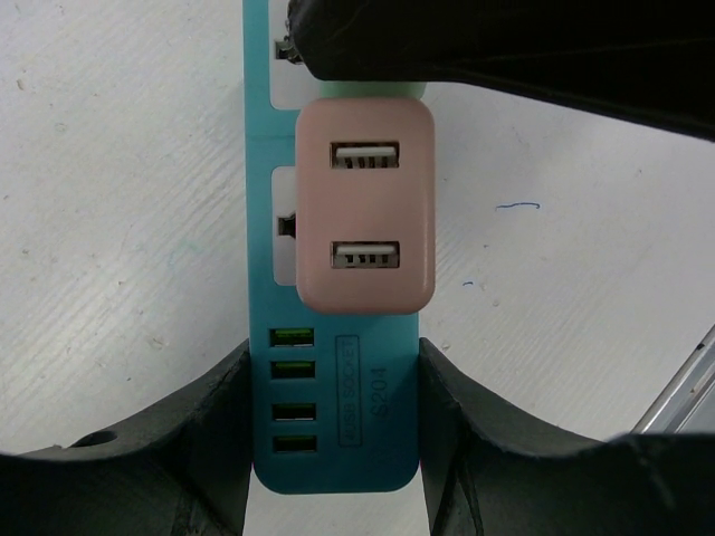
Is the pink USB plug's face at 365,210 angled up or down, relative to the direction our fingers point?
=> up
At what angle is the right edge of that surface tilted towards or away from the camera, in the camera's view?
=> 4° towards
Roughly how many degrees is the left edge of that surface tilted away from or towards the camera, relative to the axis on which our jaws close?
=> 5° away
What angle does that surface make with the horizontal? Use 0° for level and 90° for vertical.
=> 18°
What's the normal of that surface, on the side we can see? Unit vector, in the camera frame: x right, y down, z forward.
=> x=-0.09, y=0.07, z=-0.99
